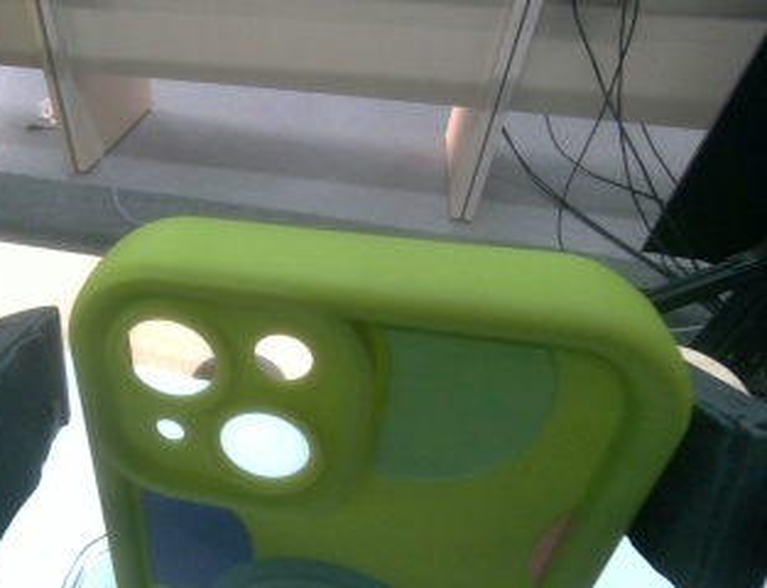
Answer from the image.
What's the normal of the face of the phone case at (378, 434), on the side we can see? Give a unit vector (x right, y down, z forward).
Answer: x=0.06, y=0.47, z=-0.88
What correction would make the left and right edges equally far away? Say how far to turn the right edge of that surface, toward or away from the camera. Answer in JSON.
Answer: {"turn": "toward", "degrees": 2}
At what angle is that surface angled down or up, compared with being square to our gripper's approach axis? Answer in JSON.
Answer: {"direction": "down", "degrees": 11}
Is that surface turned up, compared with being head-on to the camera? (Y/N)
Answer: N
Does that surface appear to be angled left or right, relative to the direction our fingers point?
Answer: Left.
